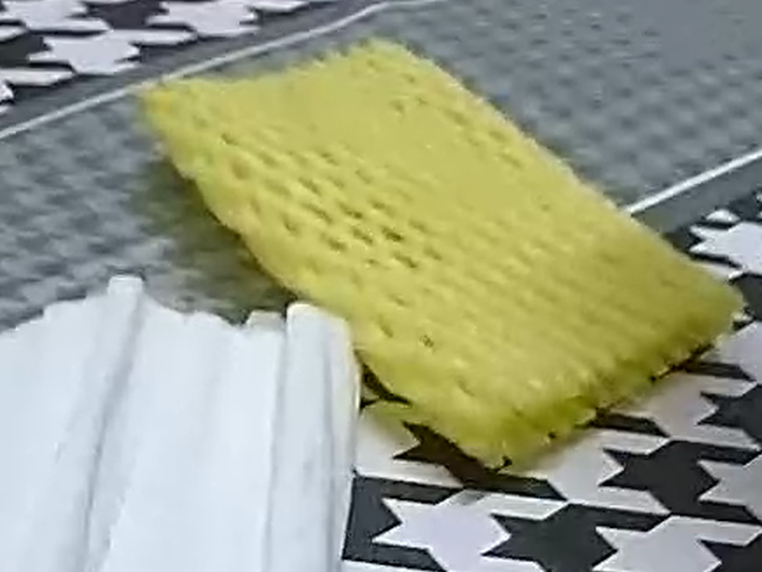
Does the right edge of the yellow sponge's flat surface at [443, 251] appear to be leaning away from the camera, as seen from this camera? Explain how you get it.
Normal (right, down, forward): [0.10, -0.74, -0.66]
Result: yes
